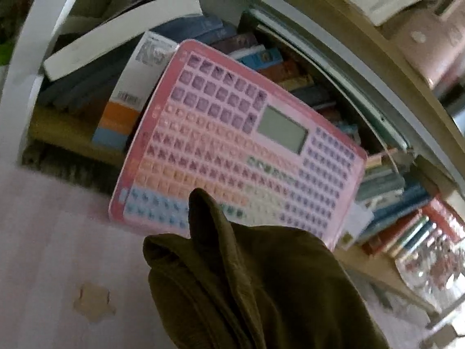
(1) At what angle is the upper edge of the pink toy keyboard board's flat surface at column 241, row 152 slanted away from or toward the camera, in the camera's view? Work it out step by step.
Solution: Normal (right, down, forward): (0.43, 0.08, -0.90)
Result: 1° toward.
